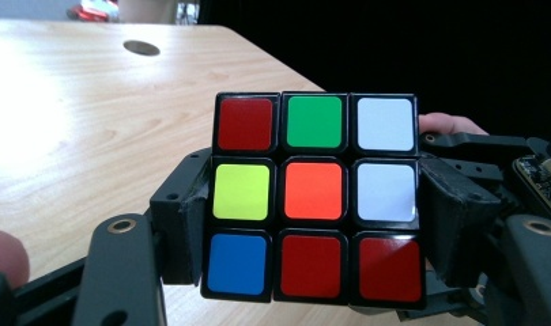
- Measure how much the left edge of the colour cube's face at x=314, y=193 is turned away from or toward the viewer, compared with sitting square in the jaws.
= 7° away
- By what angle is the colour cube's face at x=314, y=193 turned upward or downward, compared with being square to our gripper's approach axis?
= 29° up
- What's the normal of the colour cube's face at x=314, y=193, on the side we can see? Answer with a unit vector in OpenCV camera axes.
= x=-0.12, y=-0.18, z=-0.97
